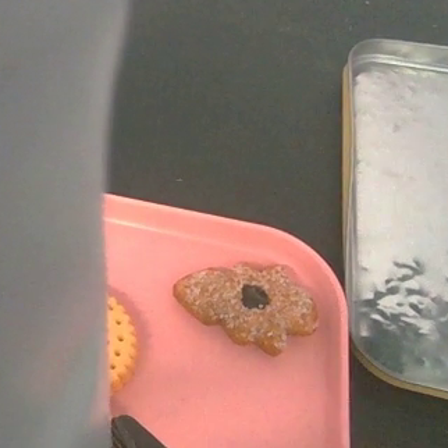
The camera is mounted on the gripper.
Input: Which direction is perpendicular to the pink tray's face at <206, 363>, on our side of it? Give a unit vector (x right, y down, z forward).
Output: (0.13, -0.51, -0.85)
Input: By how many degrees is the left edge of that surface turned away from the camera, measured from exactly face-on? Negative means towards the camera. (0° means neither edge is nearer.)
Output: -7
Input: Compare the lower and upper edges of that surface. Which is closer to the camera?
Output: lower
